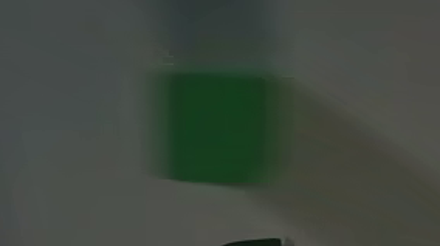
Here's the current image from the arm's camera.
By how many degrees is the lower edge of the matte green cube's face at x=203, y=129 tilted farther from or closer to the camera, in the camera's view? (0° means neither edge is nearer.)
4° farther
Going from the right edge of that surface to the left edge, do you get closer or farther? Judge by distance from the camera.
farther
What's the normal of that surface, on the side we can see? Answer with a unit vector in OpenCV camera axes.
(-0.17, 0.05, -0.98)
